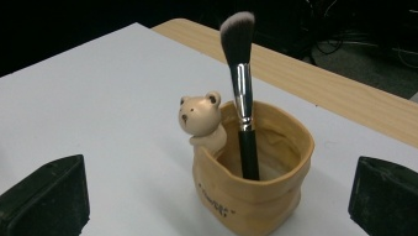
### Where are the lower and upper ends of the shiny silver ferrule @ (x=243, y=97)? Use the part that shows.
(x=247, y=130) and (x=240, y=63)

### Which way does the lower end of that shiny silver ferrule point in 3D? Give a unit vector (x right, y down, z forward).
[0.12, 0.99, 0.04]

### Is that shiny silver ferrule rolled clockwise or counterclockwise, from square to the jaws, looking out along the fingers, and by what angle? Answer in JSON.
{"direction": "counterclockwise", "degrees": 8}

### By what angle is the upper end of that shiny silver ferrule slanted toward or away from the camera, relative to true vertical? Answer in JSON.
{"direction": "away", "degrees": 37}

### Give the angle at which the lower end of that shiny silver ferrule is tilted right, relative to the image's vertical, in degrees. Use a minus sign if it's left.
6

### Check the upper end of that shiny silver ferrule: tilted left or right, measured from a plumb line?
left

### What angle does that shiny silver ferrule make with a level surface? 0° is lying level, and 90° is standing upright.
52°

